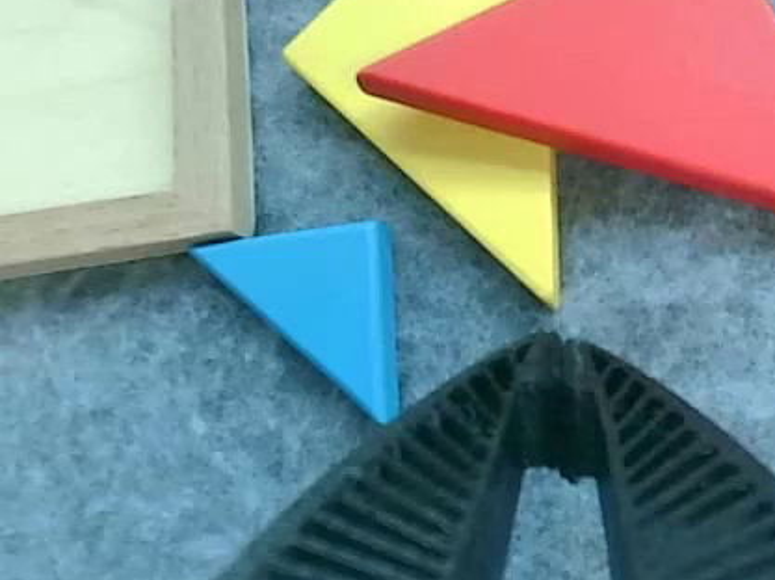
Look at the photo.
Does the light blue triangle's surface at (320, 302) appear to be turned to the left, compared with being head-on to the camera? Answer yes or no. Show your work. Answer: Normal (right, down, forward): [-0.29, -0.13, -0.95]
Result: Yes.
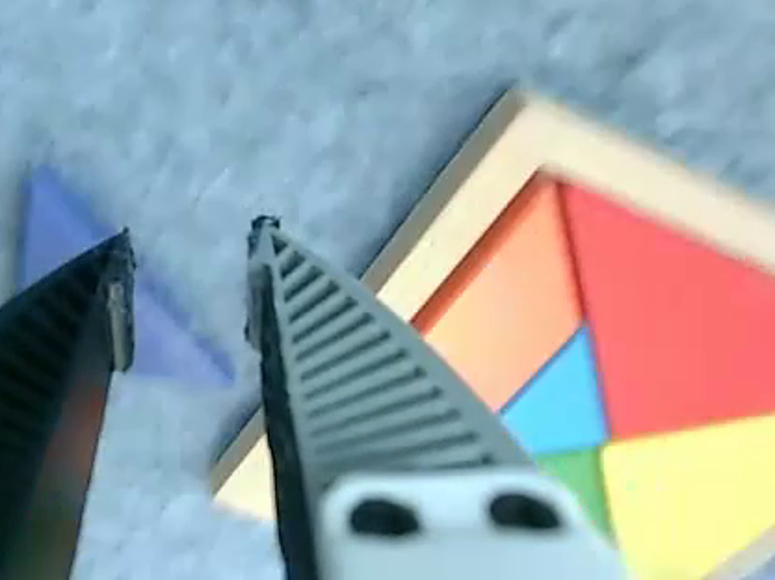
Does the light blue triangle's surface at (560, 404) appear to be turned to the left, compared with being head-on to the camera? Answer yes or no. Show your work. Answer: Normal (right, down, forward): [0.10, 0.62, -0.78]
Result: No.
